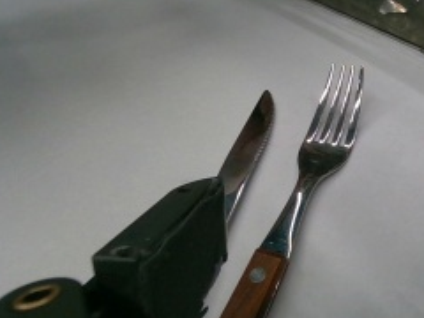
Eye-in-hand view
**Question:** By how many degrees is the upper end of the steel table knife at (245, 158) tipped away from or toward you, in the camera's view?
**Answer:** away by 40°

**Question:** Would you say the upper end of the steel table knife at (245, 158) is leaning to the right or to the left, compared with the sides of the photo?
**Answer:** right

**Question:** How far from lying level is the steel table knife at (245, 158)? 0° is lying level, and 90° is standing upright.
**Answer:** 0°

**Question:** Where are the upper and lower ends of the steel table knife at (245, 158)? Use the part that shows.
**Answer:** (271, 92) and (219, 225)

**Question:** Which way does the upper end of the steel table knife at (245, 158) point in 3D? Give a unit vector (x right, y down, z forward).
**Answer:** (0.33, -0.73, 0.60)

